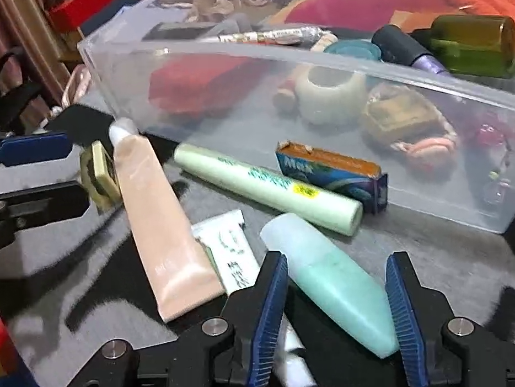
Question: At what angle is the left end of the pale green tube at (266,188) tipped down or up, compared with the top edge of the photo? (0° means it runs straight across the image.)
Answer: 21 degrees up

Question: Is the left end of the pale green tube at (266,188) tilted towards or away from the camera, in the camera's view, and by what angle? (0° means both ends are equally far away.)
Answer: 32 degrees away

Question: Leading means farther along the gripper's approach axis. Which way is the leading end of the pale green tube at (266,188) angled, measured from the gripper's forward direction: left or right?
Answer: left

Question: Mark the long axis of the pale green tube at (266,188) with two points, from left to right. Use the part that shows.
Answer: (174,151) and (360,223)

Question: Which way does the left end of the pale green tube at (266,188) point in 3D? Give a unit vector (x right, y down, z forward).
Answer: [-0.80, -0.32, 0.51]

